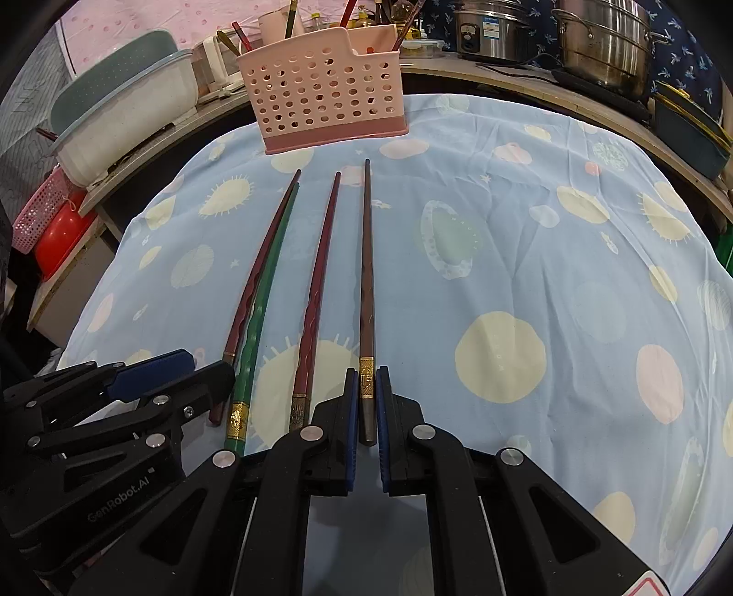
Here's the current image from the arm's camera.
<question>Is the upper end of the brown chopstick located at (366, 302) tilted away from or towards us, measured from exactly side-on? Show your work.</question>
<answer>Ends: upper (367, 159); lower (366, 446)
Axis, lower to upper (right, down, forward): [0.00, -0.79, 0.61]
Result: Away.</answer>
